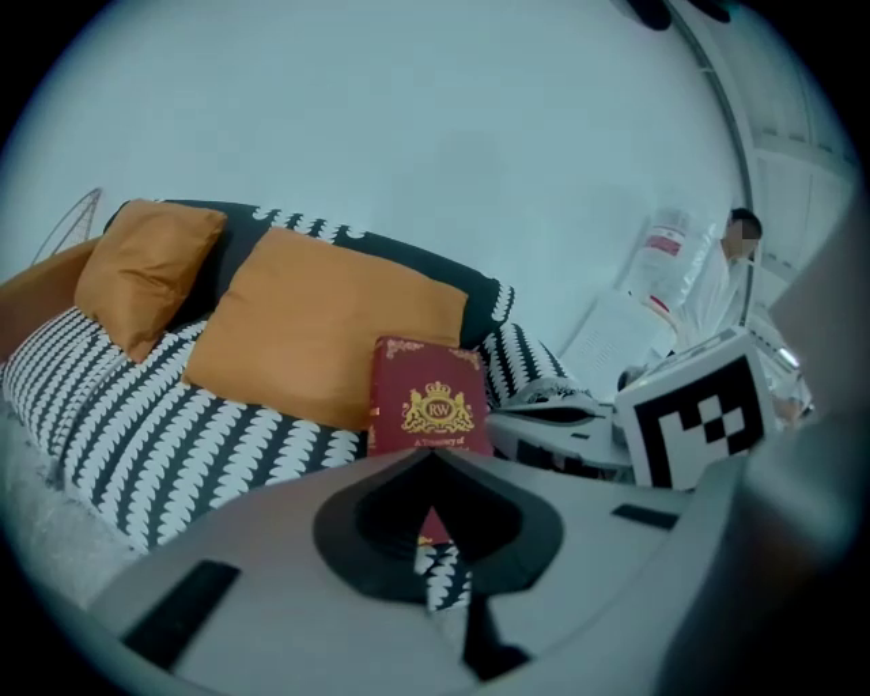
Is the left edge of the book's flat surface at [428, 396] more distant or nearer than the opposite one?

Nearer.

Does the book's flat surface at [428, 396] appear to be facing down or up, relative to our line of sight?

Up.

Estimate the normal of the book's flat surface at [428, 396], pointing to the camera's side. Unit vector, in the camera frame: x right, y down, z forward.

[0.38, -0.35, -0.86]

